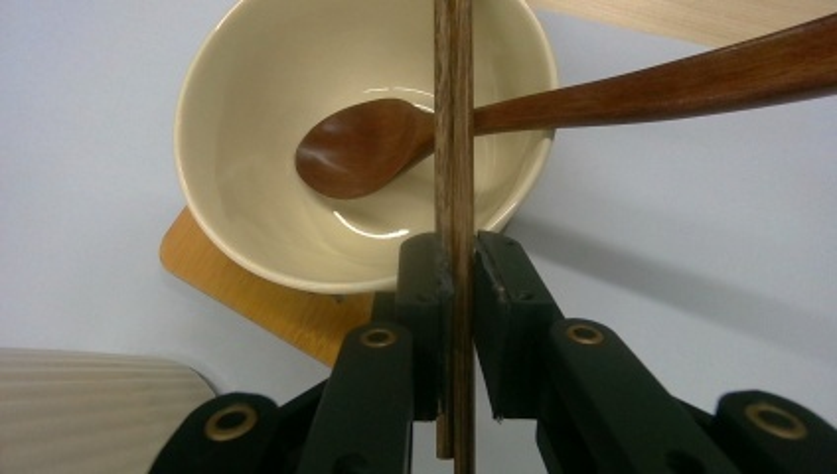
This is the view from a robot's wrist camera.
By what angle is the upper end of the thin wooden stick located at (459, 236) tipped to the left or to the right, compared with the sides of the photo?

1° to the left

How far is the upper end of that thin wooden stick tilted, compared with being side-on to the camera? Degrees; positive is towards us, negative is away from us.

-8

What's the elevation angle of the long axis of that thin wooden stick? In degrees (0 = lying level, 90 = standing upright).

9°

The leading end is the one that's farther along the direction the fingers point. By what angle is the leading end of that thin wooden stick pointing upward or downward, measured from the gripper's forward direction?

66° upward

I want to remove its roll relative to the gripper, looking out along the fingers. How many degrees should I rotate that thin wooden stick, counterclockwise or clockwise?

turn it 1° clockwise

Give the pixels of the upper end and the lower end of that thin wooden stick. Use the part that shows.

(453, 0) and (463, 473)

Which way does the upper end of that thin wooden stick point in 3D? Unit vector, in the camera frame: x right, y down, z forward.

(-0.01, -0.99, 0.11)

